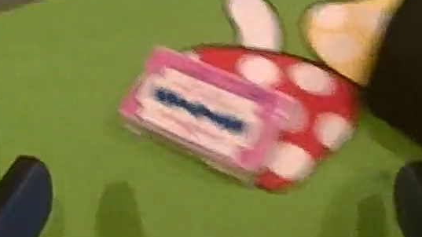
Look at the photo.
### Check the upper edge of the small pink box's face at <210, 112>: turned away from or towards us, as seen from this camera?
away

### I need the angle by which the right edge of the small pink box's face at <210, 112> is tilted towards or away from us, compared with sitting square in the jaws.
towards by 4 degrees

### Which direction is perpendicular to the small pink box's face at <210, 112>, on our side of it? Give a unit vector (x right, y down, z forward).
x=-0.07, y=-0.34, z=-0.94

